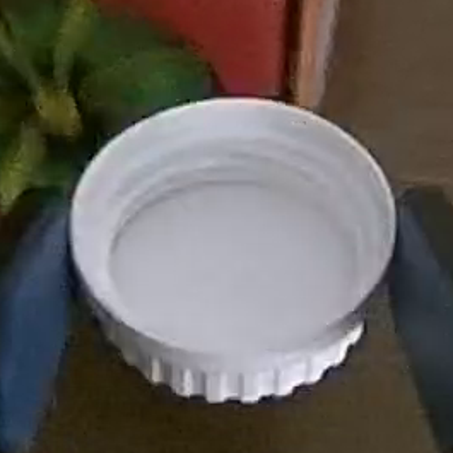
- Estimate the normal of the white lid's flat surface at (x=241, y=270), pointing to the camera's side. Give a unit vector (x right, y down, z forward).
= [-0.03, -0.65, -0.76]
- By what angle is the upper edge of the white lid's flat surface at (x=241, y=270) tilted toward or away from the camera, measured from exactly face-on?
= away by 38°
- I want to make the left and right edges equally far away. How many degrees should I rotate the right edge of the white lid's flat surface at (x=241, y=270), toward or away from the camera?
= turn it away from the camera by 2°
